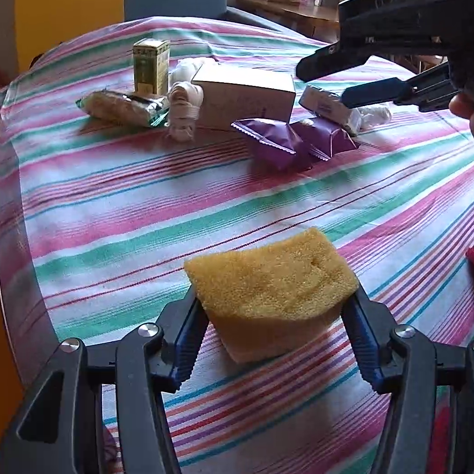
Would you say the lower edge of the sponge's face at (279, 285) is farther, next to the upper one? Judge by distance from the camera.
no
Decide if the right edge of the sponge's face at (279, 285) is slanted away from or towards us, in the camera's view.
away
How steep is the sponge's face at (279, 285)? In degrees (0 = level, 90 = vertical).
7 degrees
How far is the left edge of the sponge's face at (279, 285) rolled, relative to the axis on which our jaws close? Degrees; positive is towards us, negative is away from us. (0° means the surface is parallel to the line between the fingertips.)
10
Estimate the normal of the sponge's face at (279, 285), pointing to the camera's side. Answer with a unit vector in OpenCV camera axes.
[0.07, -0.48, -0.87]
